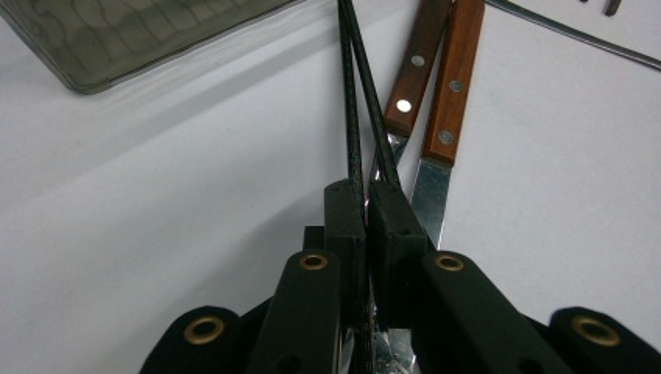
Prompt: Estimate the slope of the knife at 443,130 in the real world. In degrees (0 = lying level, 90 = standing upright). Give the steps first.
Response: Ends: lower 420,243; upper 469,0
Axis, upper to lower (right, down, forward): [-0.29, 0.89, -0.35]
Up: [0.10, -0.40, -0.91]
Result: 4°

